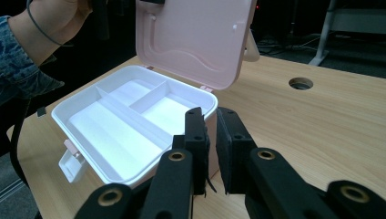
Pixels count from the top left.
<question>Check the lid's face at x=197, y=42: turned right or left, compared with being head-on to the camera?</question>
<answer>Left.</answer>
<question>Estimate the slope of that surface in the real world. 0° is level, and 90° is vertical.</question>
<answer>69 deg.</answer>
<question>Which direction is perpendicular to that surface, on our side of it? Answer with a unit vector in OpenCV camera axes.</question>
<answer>[-0.63, 0.29, -0.72]</answer>
